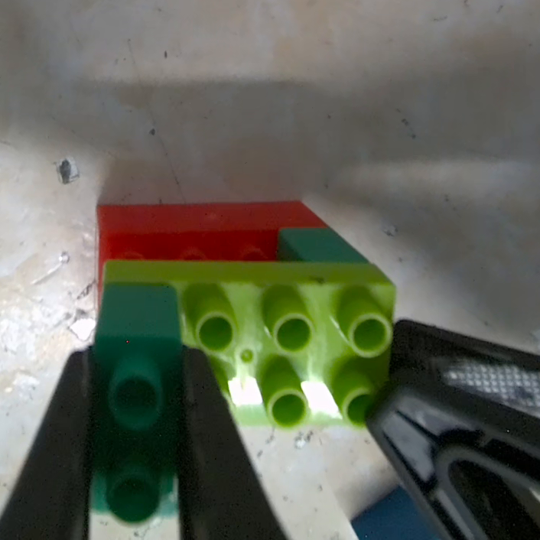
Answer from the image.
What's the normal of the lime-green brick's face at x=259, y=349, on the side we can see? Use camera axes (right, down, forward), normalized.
[0.25, 0.41, -0.88]
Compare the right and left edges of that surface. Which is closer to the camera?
Left.
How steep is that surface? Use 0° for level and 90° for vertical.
6°.
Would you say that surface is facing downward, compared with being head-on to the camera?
Yes.
